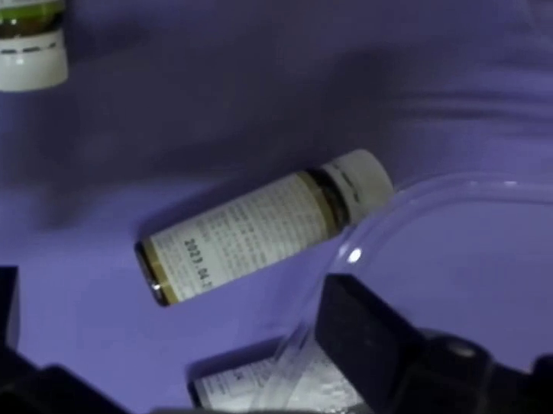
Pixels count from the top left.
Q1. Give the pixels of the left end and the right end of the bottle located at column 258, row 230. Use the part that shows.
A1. column 146, row 279 and column 387, row 174

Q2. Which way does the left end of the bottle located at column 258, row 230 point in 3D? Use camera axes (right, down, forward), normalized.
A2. (-0.89, 0.41, -0.20)

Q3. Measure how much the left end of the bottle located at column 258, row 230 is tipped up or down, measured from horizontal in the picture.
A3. Down by 23 degrees.

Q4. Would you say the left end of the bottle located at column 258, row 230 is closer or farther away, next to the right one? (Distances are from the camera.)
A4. Closer.

